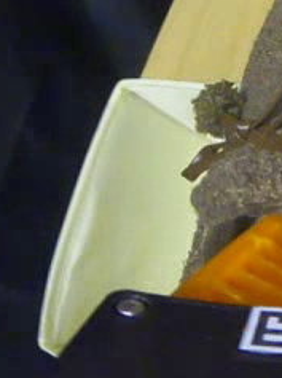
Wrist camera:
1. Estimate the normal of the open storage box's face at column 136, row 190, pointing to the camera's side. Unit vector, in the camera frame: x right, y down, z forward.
(0.60, 0.17, -0.78)
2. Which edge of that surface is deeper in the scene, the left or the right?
Right.
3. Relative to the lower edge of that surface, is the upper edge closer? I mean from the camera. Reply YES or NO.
YES
